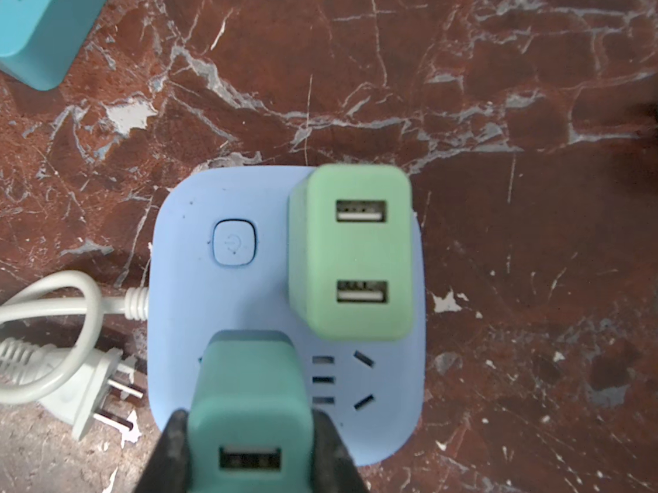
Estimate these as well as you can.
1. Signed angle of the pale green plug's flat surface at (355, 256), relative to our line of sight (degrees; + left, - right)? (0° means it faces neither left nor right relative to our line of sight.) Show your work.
Normal (right, down, forward): x=0.19, y=0.02, z=-0.98
Result: -14
